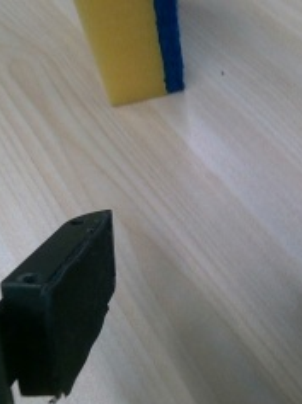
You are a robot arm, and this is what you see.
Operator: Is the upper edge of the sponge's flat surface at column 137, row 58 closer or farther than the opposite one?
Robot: Closer
